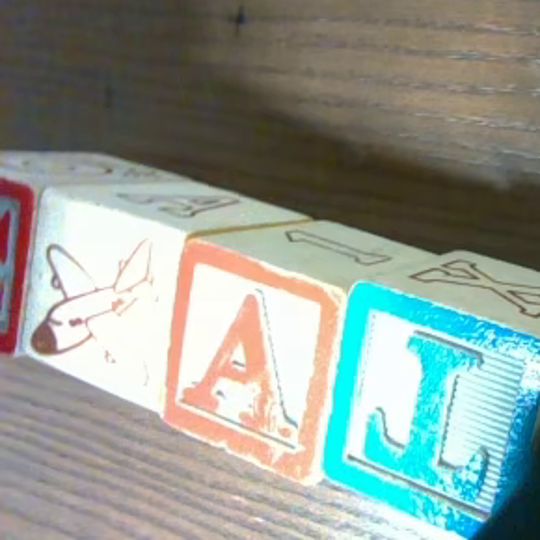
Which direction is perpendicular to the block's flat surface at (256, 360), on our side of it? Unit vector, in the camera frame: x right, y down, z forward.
x=-0.67, y=0.13, z=-0.73
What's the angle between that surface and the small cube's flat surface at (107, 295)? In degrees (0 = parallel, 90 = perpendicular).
2°.
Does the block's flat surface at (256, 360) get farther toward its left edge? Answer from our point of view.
Yes.
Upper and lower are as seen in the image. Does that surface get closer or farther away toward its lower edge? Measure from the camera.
Farther away.
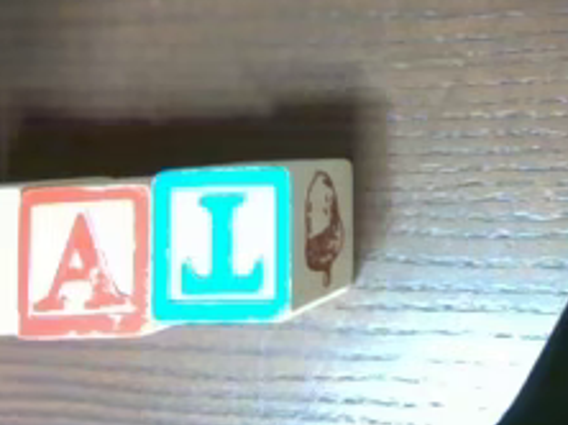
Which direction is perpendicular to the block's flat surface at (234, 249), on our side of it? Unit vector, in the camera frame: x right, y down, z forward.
x=-0.47, y=0.08, z=-0.88
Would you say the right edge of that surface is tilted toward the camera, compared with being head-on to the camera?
Yes.
